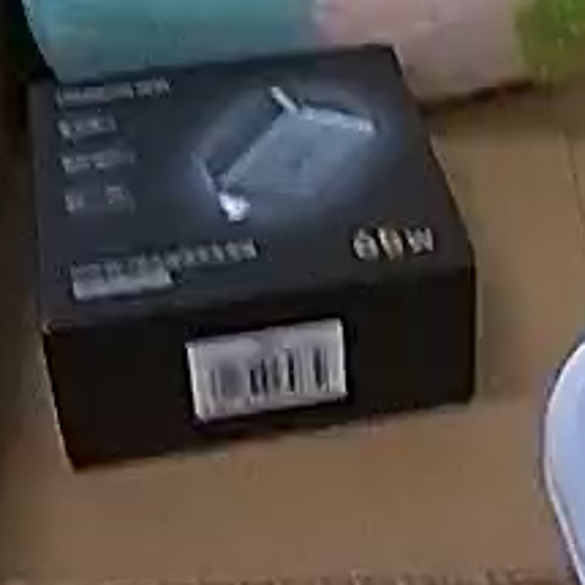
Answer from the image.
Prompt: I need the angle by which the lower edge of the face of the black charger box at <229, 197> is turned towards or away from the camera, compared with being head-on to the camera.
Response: 53° towards the camera

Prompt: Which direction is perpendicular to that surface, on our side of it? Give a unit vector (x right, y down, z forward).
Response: x=-0.04, y=-0.76, z=-0.64

